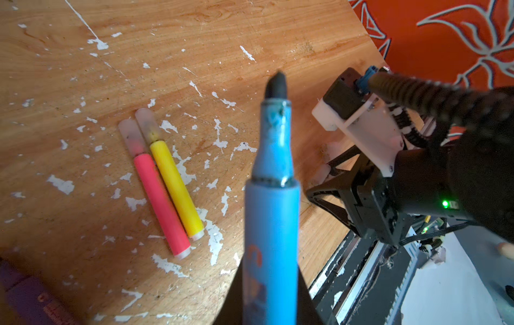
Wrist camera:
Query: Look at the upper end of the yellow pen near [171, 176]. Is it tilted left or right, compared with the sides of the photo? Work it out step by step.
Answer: Ends: upper [141, 108]; lower [199, 238]
Result: Left
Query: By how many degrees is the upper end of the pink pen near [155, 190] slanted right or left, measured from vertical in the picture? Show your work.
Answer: Ends: upper [125, 119]; lower [184, 257]
Result: 23° left
